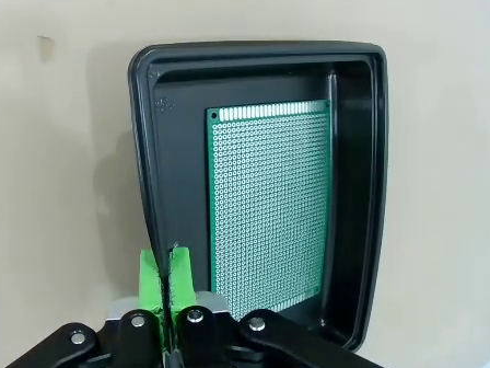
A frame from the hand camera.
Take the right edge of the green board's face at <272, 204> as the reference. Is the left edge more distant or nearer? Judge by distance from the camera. Nearer.
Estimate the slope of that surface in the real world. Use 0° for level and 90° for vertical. 2 deg.
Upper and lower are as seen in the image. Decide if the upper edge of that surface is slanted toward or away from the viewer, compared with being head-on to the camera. Toward the viewer.
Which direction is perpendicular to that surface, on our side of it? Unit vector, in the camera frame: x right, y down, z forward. (0.49, 0.24, -0.84)
